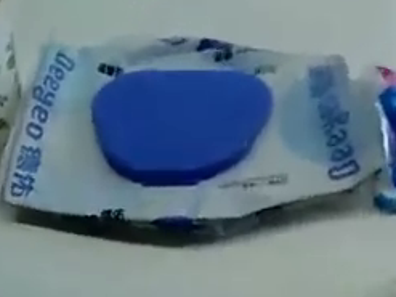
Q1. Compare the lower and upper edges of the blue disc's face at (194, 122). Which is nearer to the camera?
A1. the lower edge

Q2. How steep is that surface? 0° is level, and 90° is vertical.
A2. 1 degree

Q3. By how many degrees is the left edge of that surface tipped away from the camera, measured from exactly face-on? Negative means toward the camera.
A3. 2

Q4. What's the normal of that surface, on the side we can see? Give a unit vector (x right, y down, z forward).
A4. [-0.03, -0.59, -0.81]

